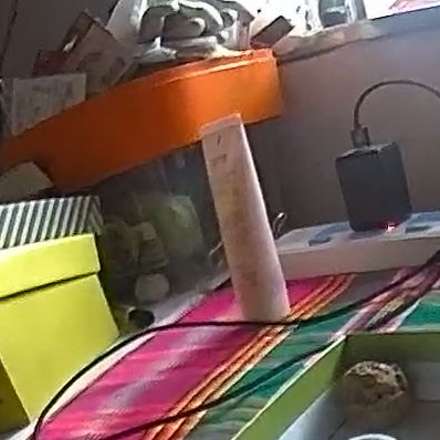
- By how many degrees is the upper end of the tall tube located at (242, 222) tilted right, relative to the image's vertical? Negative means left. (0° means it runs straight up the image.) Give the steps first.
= Ends: upper (220, 119); lower (267, 326)
Result: -13
